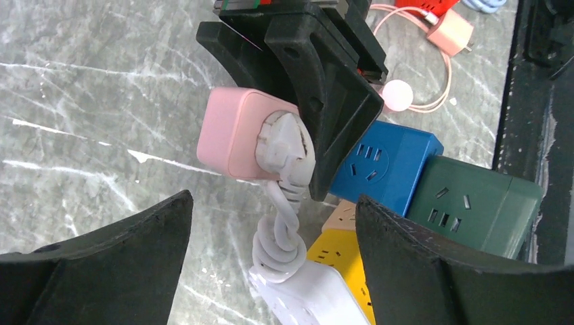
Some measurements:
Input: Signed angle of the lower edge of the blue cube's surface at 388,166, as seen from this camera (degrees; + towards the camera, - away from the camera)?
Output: 8
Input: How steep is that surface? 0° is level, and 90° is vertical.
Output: 44°
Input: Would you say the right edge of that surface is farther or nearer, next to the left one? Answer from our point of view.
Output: Nearer
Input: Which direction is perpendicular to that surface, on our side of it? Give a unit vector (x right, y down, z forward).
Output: [-0.56, -0.14, -0.82]
